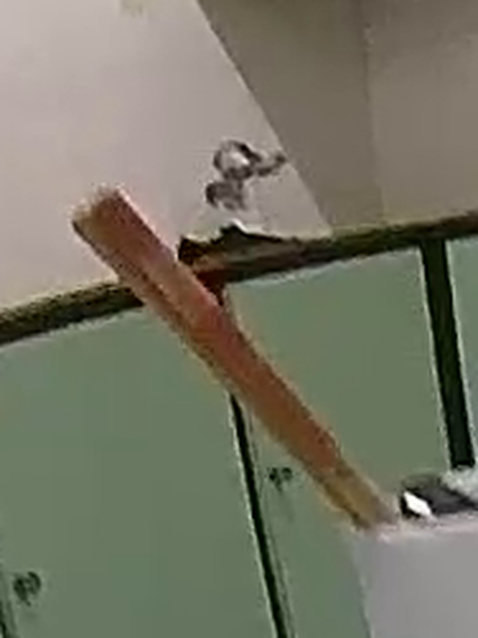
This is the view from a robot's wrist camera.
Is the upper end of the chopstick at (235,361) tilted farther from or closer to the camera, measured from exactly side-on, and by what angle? Closer to the camera by 6°
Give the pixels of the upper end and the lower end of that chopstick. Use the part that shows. (88,200) and (383,524)
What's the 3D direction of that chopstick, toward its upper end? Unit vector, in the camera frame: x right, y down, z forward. x=-0.66, y=-0.75, z=-0.09
